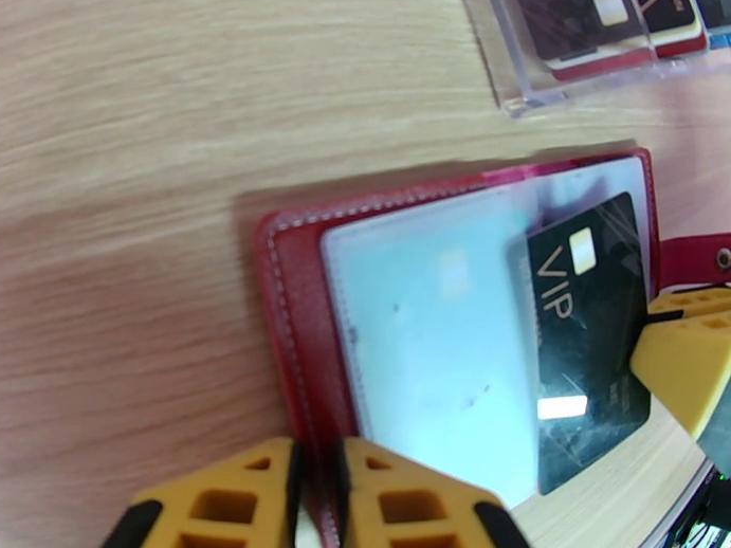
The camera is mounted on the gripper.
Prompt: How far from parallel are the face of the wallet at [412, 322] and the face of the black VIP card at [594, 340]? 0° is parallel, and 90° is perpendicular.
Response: 7°

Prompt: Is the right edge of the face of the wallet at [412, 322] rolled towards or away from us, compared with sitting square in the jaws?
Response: Away

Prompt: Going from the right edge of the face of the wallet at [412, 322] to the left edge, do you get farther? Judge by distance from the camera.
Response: No

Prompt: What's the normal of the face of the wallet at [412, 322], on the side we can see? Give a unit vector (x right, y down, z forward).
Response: (0.37, 0.07, -0.93)

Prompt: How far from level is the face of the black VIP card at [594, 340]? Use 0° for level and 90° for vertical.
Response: 11°

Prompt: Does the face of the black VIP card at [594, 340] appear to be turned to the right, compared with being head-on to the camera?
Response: Yes

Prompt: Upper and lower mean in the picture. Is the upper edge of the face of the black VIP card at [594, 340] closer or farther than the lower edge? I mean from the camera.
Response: Closer

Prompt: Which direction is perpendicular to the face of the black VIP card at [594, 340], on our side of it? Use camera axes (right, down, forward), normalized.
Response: (0.26, 0.12, -0.96)

